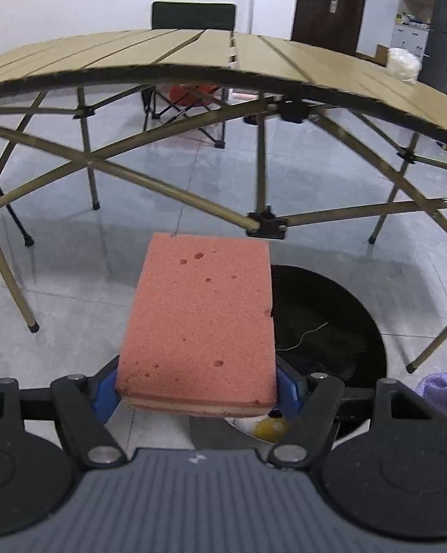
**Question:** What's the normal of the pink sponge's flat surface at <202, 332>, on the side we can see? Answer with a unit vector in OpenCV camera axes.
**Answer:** (0.07, -0.69, -0.72)

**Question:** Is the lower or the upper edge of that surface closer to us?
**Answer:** lower

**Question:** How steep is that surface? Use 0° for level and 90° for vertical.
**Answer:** 3 degrees

